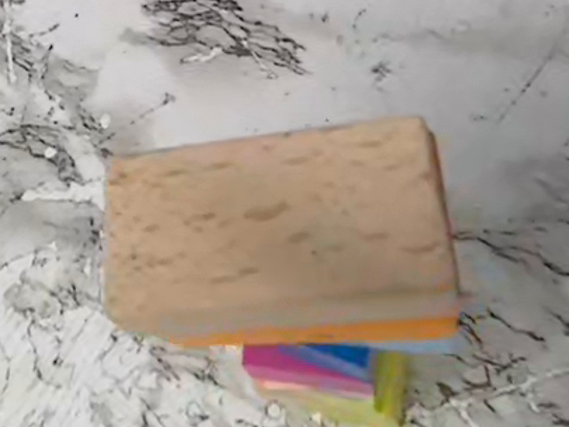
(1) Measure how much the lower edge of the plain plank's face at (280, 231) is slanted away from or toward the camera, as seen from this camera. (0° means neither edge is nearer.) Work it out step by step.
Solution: Normal (right, down, forward): x=-0.15, y=-0.30, z=-0.94
Result: 17 degrees toward the camera.
